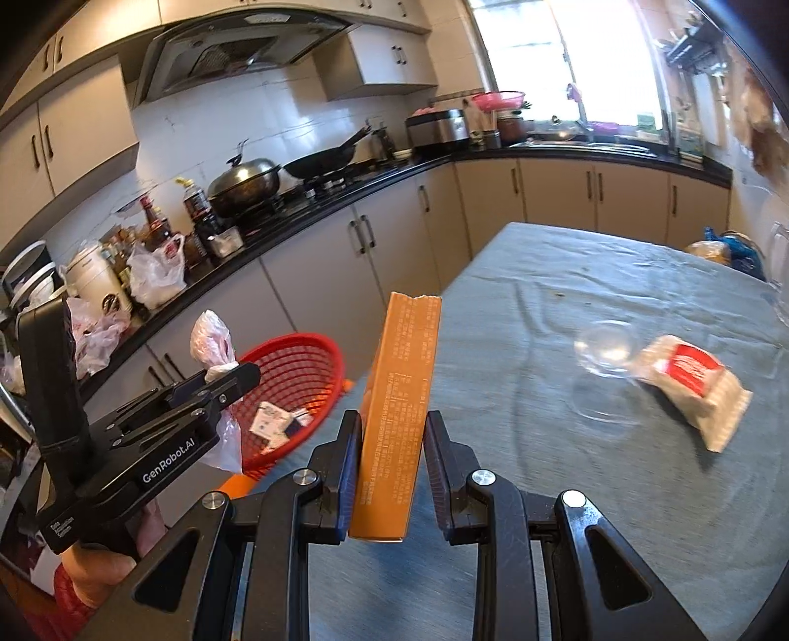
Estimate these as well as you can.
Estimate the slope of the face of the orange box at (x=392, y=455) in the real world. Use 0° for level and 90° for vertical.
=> 43°
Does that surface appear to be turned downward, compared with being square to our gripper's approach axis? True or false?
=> false
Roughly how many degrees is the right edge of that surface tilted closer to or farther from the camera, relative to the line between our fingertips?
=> 6° farther
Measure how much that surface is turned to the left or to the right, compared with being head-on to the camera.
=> 7° right
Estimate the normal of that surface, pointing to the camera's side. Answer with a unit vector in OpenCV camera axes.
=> [0.12, -0.28, -0.95]
